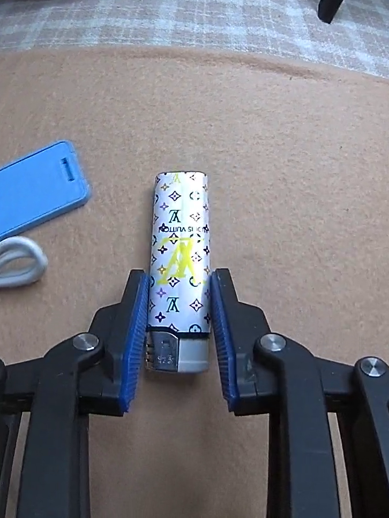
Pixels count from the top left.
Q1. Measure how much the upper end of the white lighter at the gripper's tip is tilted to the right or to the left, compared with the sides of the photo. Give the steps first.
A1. Ends: upper (180, 172); lower (176, 372)
Result: to the right by 1°

